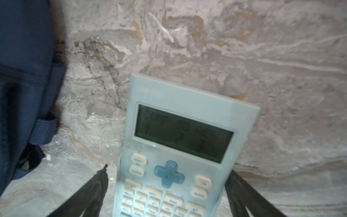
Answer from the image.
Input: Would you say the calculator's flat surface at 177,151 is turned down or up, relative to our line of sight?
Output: Down.
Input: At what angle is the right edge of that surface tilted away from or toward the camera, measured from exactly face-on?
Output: 6° toward.
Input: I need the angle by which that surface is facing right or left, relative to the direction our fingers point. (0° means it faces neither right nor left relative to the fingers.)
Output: 11° left.
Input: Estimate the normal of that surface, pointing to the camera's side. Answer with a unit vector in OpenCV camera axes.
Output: x=-0.12, y=0.26, z=-0.96
